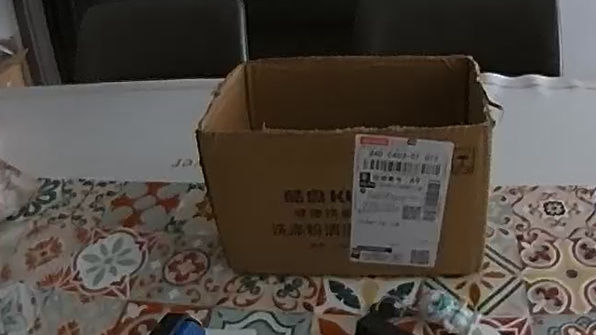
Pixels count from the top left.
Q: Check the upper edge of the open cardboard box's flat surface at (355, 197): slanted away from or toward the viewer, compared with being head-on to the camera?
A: toward
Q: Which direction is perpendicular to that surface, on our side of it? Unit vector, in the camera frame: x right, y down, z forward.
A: x=-0.19, y=0.54, z=-0.82
